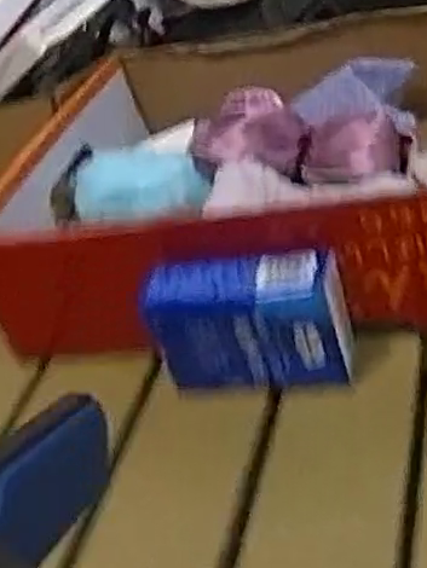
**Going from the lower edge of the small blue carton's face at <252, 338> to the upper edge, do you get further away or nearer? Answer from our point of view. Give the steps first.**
Normal (right, down, forward): x=-0.17, y=0.65, z=-0.74
Result: nearer

